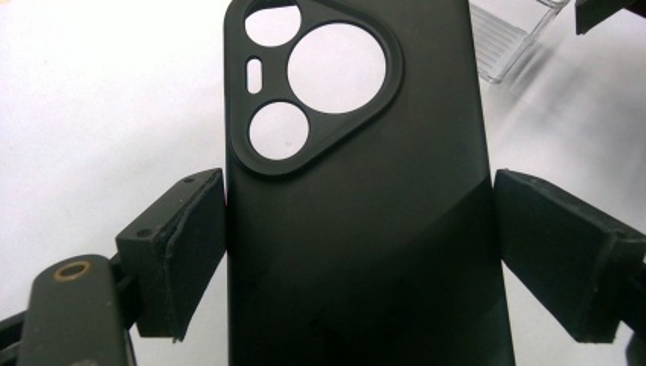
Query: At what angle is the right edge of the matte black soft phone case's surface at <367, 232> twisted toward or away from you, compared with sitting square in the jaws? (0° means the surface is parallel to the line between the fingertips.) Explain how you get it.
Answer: Normal (right, down, forward): x=-0.04, y=-0.10, z=-0.99
Line between the fingertips: x=1.00, y=0.01, z=0.00
Result: Toward me by 2 degrees
